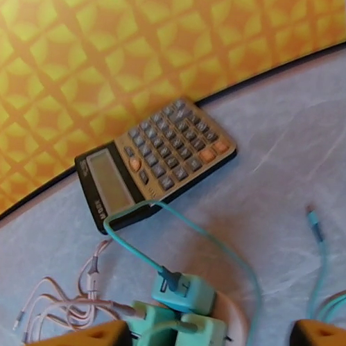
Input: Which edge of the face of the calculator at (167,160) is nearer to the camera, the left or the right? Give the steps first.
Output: Normal (right, down, forward): (-0.33, -0.58, -0.75)
Result: Right
